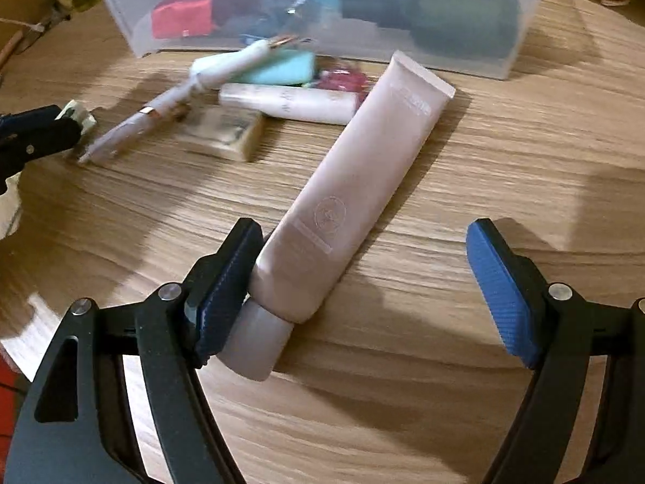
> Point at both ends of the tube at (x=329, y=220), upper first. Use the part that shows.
(x=426, y=68) and (x=231, y=368)
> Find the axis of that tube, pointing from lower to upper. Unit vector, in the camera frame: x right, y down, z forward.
x=0.53, y=-0.83, z=0.17
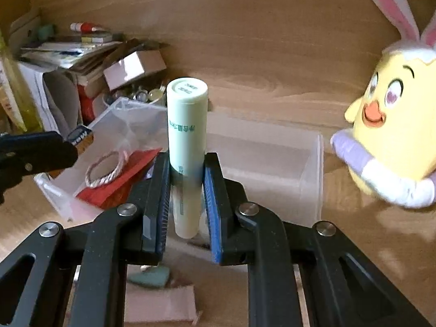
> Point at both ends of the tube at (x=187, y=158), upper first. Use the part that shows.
(x=187, y=77) and (x=186, y=238)
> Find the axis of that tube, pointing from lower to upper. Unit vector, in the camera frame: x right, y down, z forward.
x=0.07, y=-0.76, z=-0.64
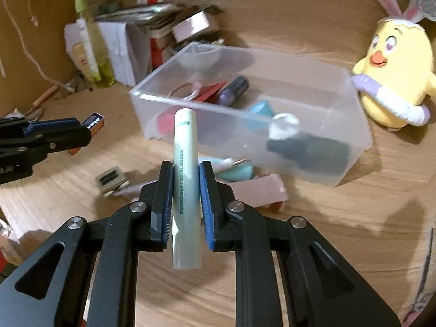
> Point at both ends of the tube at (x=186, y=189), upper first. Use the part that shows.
(x=187, y=108) and (x=186, y=269)
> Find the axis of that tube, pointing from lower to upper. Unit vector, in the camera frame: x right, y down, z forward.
x=-0.06, y=-0.94, z=0.34
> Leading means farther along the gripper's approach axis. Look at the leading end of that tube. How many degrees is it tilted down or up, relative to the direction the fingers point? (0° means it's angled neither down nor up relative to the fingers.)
42° up
